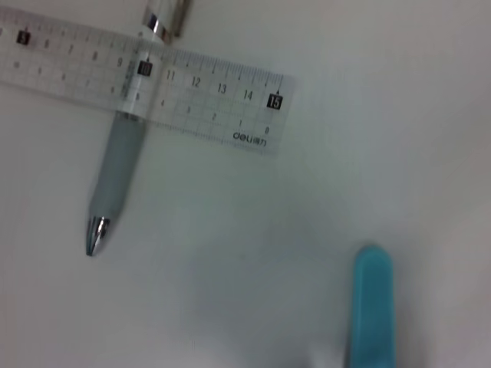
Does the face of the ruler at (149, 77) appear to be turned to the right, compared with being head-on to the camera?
No
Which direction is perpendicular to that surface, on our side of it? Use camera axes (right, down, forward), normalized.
[-0.15, -0.05, -0.99]
